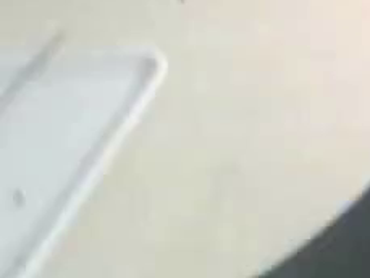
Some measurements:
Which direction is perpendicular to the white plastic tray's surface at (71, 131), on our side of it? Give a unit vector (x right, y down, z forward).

[-0.30, -0.75, -0.59]

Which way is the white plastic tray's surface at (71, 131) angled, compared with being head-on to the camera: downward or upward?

up

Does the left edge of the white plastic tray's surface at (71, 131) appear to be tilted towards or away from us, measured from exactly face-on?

away

